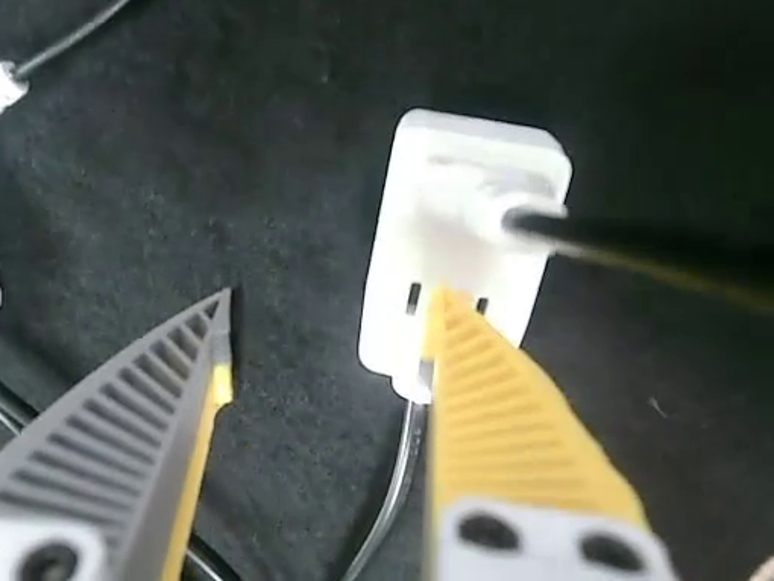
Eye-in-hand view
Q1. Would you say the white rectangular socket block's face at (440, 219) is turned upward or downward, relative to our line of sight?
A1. Down.

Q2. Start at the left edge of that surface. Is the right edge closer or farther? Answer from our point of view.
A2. Closer.

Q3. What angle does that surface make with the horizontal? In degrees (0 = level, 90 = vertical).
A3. 11 degrees.

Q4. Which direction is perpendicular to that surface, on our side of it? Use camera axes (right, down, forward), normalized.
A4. [-0.26, 0.30, -0.92]

